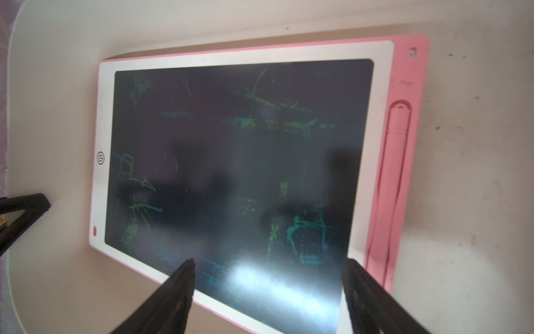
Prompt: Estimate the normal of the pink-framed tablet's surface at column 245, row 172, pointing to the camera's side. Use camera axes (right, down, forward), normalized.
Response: [-0.33, 0.03, -0.94]

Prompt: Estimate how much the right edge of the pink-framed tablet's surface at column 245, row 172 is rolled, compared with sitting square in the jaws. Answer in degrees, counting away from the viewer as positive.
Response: -19

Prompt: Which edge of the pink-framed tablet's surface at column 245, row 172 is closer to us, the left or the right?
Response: The right edge

